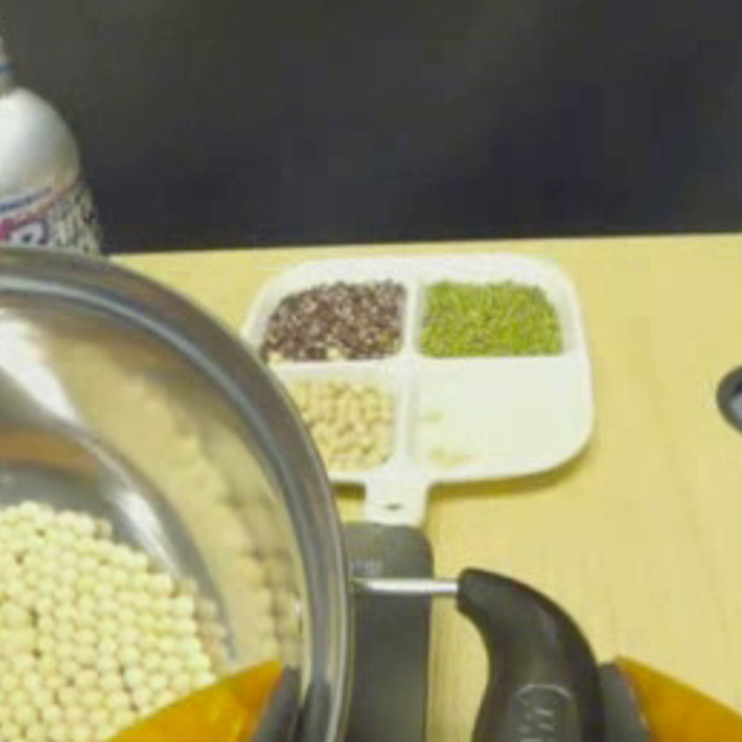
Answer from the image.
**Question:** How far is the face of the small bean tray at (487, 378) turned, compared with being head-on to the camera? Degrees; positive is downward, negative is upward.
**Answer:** -49

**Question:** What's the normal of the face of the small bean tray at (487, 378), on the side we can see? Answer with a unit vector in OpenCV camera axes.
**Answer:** x=-0.14, y=-0.76, z=-0.63

